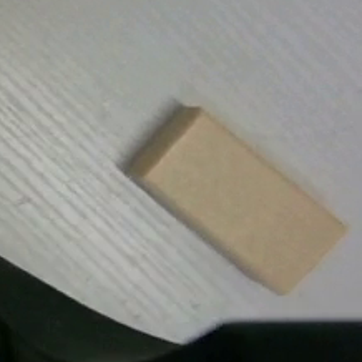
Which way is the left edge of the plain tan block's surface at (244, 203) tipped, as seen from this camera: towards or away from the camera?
towards
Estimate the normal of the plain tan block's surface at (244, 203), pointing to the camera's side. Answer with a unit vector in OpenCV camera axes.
x=0.36, y=0.16, z=-0.92
